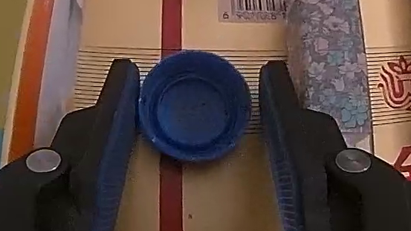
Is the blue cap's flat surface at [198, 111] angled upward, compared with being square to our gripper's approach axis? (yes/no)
yes

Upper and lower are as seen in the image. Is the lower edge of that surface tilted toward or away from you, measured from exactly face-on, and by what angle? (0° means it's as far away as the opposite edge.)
toward by 3 deg

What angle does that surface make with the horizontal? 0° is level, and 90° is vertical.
17 deg

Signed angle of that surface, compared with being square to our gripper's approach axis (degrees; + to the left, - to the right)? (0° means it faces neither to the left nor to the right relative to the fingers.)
-2

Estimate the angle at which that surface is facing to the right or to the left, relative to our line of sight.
right by 2 deg

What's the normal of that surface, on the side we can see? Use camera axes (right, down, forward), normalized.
x=0.05, y=-0.04, z=-1.00

